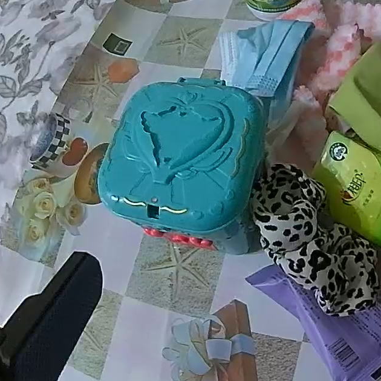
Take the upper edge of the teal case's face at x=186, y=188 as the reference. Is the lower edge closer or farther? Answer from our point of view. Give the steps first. Normal (right, down, forward): x=-0.28, y=-0.31, z=-0.91
Result: Closer
